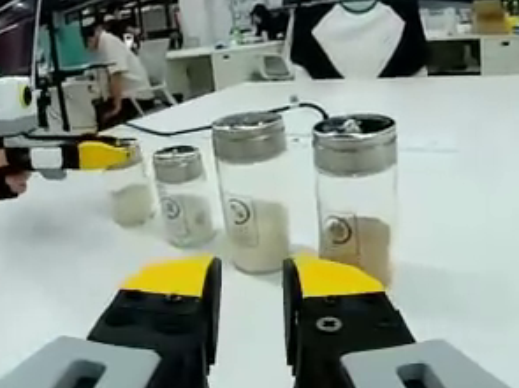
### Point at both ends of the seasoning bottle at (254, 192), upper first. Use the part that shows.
(246, 112) and (262, 272)

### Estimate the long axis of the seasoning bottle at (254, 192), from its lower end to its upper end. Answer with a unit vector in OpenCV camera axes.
(-0.08, -0.92, -0.37)

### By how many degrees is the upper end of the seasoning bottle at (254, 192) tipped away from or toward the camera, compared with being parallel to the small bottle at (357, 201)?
Away by 2°.

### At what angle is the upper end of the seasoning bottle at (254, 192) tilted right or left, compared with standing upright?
Right by 2°.

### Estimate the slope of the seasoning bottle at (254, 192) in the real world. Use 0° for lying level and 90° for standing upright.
86°.

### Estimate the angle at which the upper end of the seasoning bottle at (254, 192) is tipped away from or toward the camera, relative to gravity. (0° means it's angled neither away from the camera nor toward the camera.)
Away by 3°.

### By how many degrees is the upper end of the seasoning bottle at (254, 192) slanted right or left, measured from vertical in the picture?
Left by 5°.

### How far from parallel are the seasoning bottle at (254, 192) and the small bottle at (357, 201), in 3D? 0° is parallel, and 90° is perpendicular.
3°.

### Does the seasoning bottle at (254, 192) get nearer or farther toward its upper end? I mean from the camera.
Nearer.

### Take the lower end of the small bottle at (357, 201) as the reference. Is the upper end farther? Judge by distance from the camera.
No.

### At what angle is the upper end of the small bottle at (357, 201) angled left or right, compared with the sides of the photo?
Left by 2°.

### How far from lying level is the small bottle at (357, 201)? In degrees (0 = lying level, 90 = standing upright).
89°.

